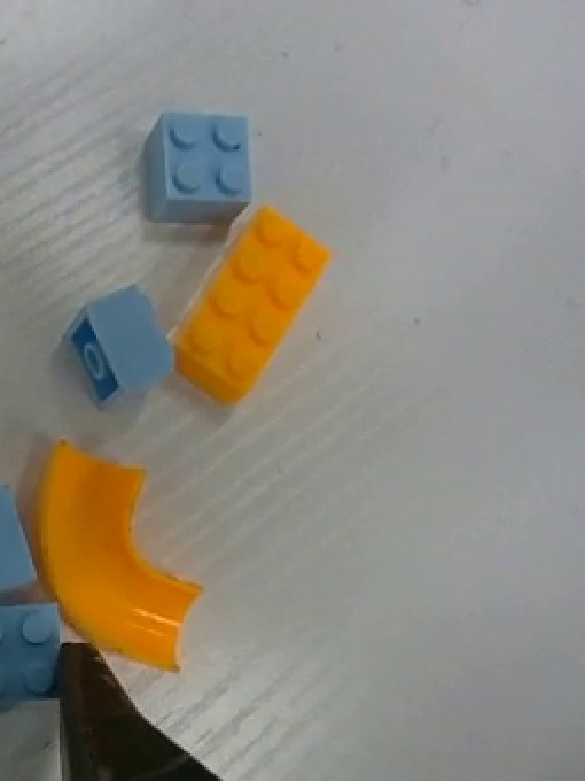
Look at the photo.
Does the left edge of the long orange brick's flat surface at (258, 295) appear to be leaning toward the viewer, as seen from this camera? Yes
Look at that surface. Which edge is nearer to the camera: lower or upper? Lower
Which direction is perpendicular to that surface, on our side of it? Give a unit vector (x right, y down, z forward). (0.38, -0.23, -0.90)
